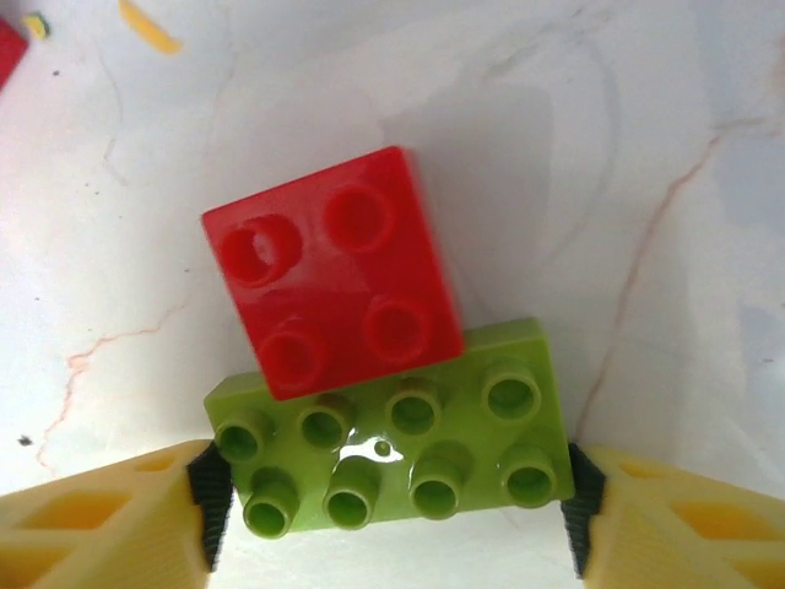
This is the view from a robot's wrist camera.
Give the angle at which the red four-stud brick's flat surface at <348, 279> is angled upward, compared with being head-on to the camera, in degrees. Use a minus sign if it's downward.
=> -15
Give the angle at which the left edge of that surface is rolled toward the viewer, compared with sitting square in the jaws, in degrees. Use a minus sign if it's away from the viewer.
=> -7
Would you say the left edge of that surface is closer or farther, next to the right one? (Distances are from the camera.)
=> Farther.
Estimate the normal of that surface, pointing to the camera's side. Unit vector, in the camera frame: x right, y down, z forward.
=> x=-0.13, y=0.28, z=-0.95
